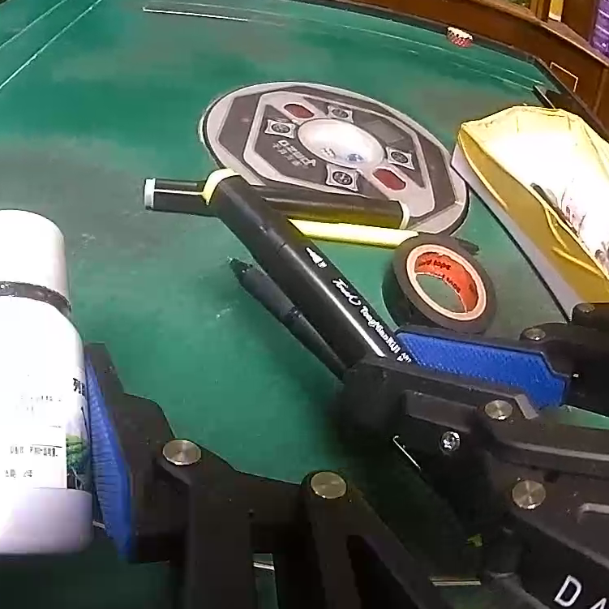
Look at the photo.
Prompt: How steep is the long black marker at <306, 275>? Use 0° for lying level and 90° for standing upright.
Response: 5 deg

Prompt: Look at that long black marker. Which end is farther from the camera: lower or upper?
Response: upper

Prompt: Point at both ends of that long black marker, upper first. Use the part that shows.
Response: <206, 178> and <397, 378>

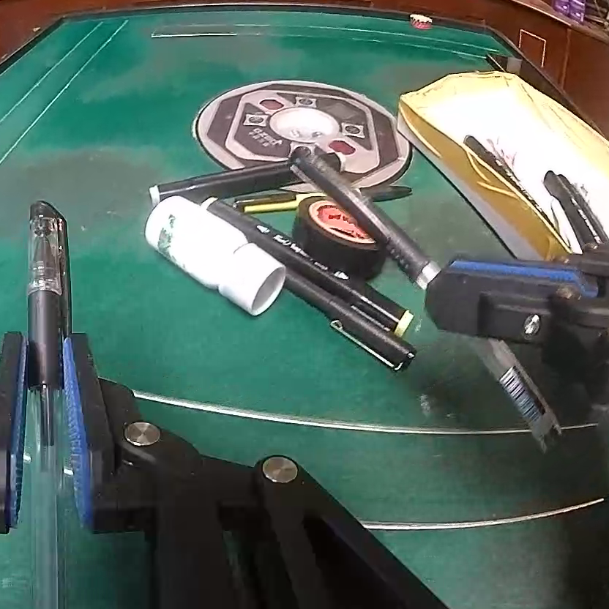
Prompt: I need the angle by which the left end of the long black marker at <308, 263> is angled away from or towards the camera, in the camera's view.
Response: away by 18 deg

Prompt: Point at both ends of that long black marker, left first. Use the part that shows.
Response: <204, 202> and <407, 329>

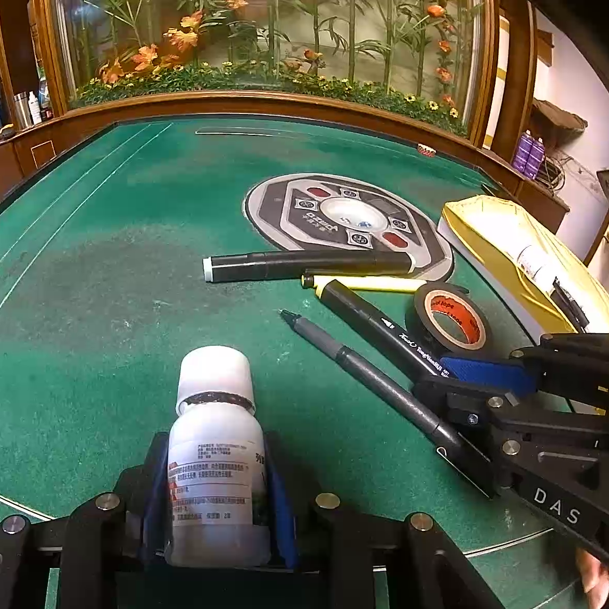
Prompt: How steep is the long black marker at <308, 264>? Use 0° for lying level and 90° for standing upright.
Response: 3 deg

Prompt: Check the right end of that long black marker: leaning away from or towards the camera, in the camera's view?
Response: away

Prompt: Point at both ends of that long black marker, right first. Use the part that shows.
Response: <413, 263> and <203, 271>

